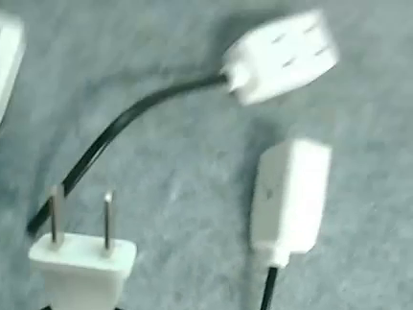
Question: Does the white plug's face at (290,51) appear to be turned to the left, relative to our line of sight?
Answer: no

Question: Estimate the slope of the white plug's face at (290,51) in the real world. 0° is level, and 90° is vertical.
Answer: 1°

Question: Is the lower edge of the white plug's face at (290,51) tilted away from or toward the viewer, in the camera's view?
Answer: toward

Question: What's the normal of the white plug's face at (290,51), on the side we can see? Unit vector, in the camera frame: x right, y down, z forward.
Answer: [0.40, -0.20, -0.90]

